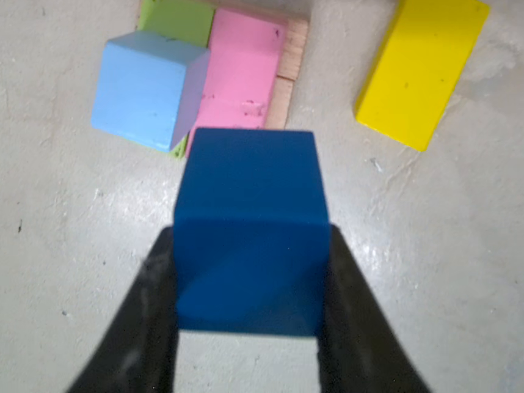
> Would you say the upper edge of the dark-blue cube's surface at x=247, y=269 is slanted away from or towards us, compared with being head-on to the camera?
towards
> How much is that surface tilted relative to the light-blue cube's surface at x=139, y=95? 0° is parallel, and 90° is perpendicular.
11 degrees
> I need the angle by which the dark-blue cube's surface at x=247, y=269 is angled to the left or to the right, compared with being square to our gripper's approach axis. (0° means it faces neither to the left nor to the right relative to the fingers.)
3 degrees left
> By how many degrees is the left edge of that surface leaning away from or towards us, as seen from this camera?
3 degrees away
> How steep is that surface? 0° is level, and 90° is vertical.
11 degrees
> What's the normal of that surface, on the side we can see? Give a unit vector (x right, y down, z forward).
(0.00, 0.56, -0.83)
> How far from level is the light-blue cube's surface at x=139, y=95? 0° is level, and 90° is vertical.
0 degrees
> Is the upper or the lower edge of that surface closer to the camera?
upper
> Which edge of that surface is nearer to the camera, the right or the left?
right
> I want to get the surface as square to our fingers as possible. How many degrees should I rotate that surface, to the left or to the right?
turn it 12 degrees right
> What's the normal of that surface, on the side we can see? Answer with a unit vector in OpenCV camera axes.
(-0.15, 0.44, -0.88)
